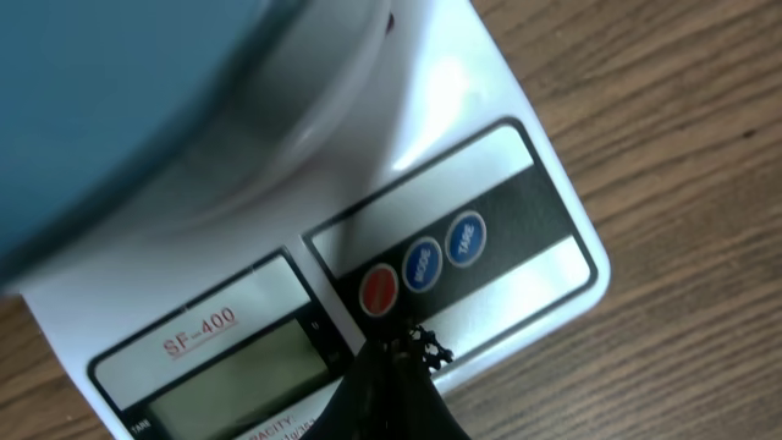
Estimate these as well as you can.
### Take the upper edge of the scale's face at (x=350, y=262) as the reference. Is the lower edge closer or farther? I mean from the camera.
farther

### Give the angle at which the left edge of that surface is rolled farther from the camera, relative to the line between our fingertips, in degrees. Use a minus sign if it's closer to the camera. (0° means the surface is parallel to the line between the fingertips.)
-1

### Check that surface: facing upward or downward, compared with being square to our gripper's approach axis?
upward

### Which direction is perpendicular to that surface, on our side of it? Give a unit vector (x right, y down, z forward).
(0.02, 0.09, -1.00)

